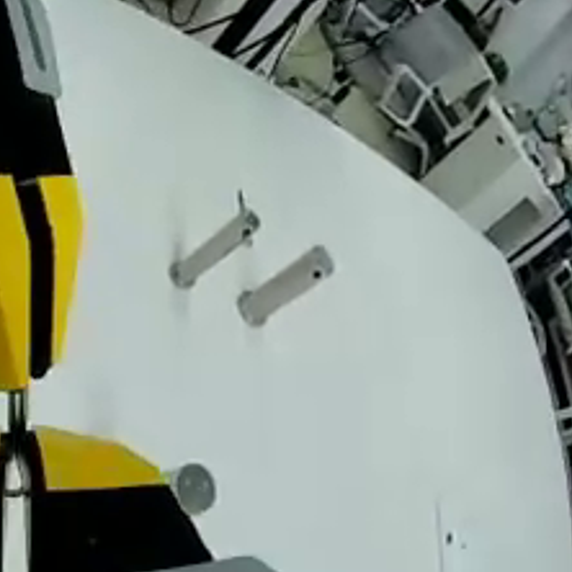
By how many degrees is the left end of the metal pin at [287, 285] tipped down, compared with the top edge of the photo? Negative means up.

35

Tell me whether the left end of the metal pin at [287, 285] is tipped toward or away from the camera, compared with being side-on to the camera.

Away

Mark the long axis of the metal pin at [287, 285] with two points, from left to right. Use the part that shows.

[243, 314] and [329, 255]

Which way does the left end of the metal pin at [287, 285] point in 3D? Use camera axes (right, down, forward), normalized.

x=-0.73, y=0.47, z=0.51

